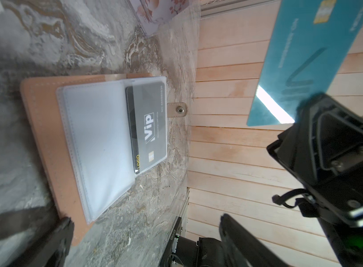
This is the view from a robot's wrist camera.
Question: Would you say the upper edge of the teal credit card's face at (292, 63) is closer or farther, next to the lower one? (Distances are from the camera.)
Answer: closer

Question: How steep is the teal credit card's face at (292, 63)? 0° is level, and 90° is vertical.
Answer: 64°

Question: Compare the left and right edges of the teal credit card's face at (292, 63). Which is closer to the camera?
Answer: the left edge

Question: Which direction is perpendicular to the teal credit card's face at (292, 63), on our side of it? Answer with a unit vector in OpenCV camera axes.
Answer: (0.23, 0.51, -0.83)

